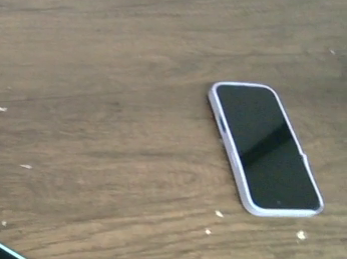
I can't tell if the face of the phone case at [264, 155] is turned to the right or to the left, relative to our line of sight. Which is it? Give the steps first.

Normal (right, down, forward): (0.39, -0.55, -0.74)
Result: Right.

